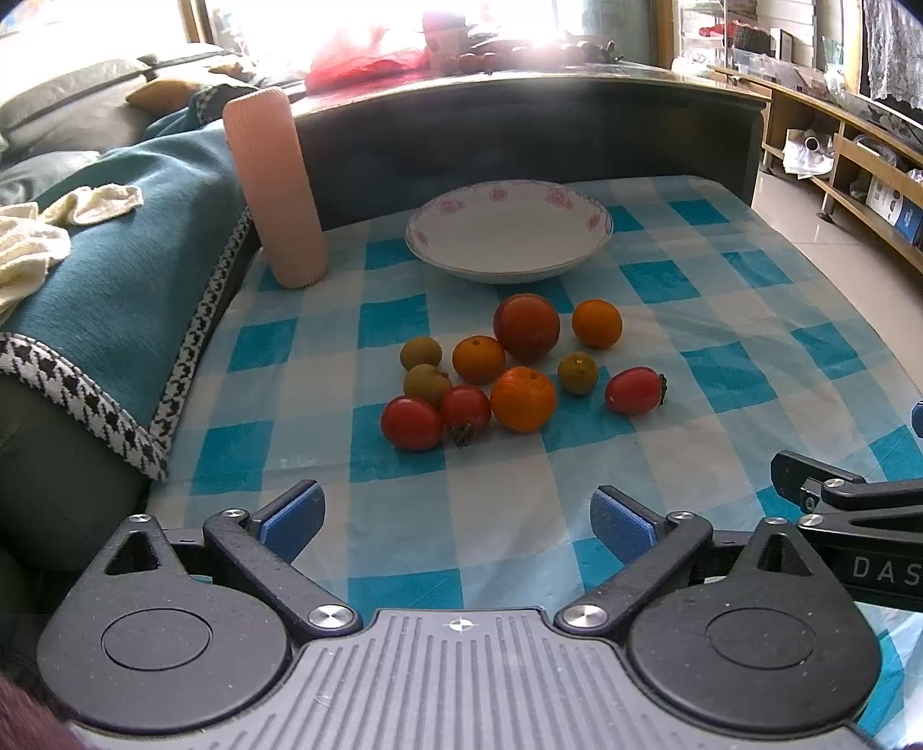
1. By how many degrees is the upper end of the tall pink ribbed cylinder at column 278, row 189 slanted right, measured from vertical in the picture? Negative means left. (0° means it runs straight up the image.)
-16
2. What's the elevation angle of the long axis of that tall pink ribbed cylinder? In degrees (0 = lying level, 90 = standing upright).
86 deg.
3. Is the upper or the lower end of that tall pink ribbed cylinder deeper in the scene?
The lower end.
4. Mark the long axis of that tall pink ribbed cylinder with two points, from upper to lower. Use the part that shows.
column 254, row 92 and column 308, row 286
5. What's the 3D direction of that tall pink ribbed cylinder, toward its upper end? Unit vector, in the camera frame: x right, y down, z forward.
(-0.07, -0.71, -0.70)
